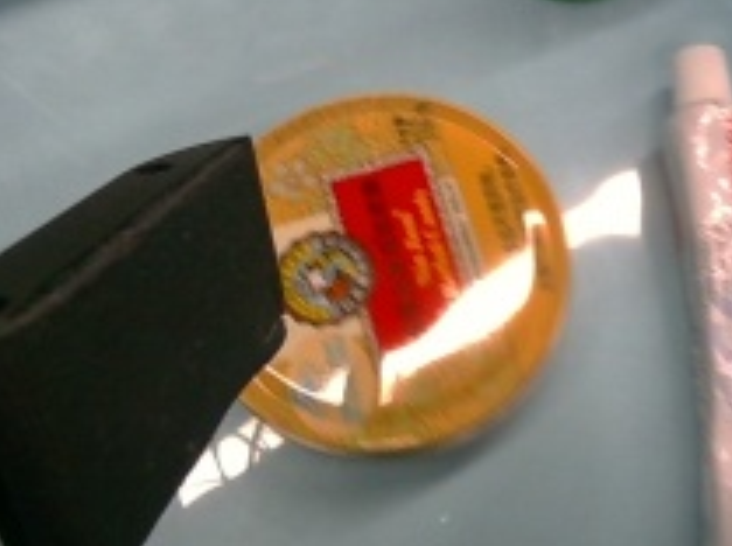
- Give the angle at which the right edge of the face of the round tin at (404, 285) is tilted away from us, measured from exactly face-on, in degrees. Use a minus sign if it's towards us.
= -6
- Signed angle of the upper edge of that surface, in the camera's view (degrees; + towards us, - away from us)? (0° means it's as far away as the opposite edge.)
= -14
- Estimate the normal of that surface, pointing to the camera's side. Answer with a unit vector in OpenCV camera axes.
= x=-0.14, y=-0.26, z=-0.96
